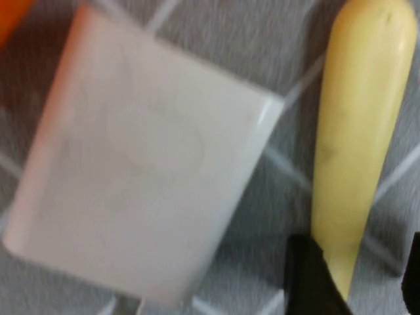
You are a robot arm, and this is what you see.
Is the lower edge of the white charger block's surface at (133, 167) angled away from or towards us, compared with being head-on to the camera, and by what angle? away from us by 15 deg
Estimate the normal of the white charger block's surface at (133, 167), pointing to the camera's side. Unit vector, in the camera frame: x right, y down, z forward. (0.11, 0.24, -0.96)
